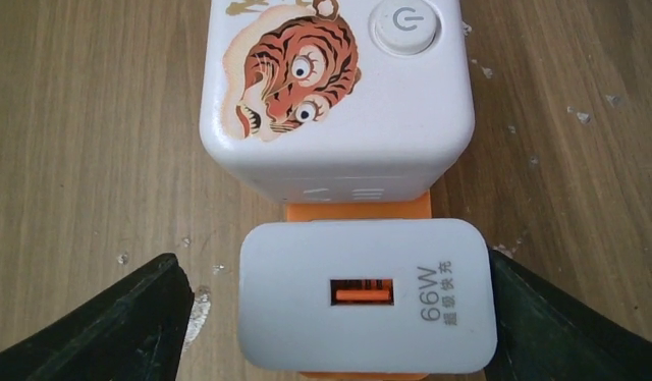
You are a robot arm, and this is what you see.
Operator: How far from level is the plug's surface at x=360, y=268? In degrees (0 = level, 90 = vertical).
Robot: 3 degrees
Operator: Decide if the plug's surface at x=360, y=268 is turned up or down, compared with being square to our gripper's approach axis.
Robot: up
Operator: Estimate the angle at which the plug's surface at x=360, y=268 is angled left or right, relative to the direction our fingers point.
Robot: 8 degrees left
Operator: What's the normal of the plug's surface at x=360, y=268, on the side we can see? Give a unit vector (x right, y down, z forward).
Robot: [-0.12, -0.12, -0.99]
